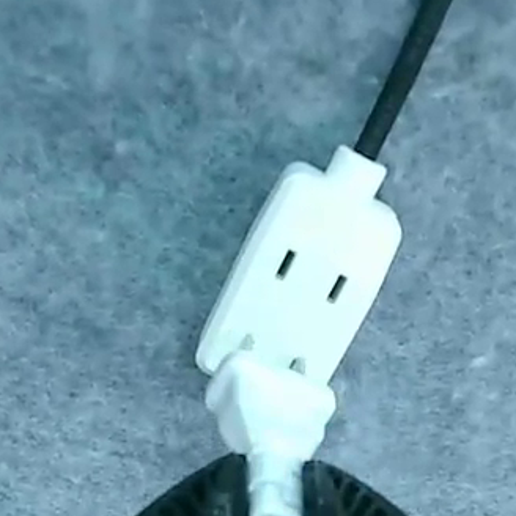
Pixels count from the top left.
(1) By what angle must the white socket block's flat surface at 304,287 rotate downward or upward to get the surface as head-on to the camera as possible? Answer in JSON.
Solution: {"turn": "up", "degrees": 18}
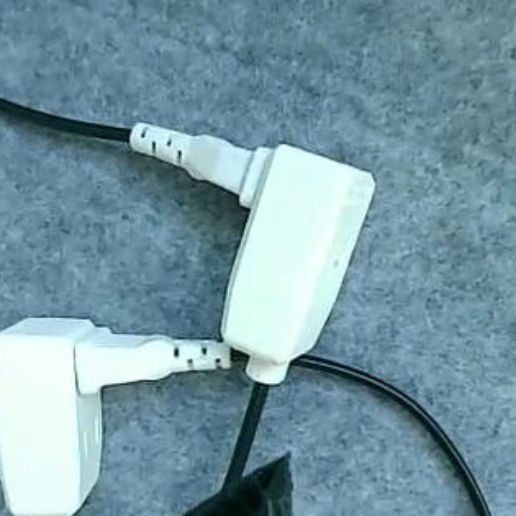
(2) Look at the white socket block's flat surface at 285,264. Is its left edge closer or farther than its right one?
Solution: farther
